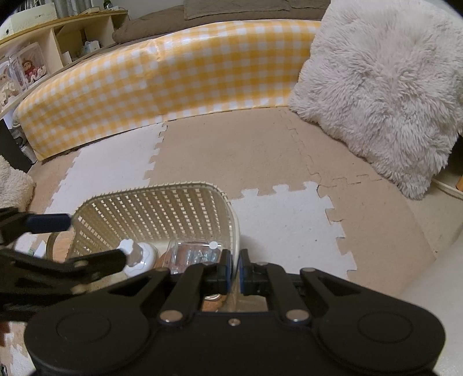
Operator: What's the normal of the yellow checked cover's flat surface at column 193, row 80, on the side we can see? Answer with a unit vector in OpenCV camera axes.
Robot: [0.10, 0.83, -0.56]
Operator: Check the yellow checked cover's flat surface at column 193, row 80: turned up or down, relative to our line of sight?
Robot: down
